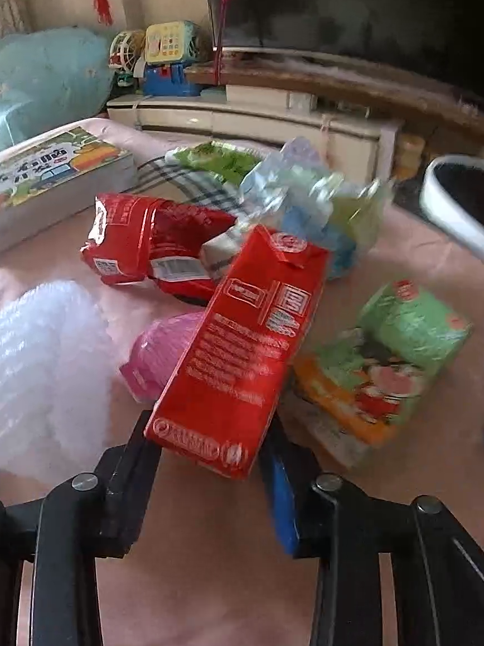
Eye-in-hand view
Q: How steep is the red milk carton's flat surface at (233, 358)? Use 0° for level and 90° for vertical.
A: 15 deg
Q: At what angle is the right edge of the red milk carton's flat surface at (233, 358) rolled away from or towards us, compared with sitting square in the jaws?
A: Away by 1 deg
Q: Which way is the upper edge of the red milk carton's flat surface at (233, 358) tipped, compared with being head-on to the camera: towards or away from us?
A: Away
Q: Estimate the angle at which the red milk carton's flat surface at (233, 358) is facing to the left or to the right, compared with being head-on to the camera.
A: Right by 6 deg
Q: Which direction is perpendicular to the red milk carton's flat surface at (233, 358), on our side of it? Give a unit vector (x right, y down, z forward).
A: (0.12, -0.43, -0.89)
